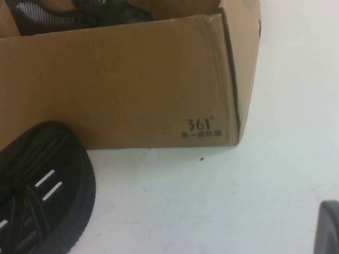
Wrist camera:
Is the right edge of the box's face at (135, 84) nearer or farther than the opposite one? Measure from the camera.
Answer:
Nearer
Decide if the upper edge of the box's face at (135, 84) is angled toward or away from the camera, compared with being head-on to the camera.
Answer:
Toward
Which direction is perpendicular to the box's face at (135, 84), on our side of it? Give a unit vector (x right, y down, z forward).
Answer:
[-0.22, 0.65, -0.72]
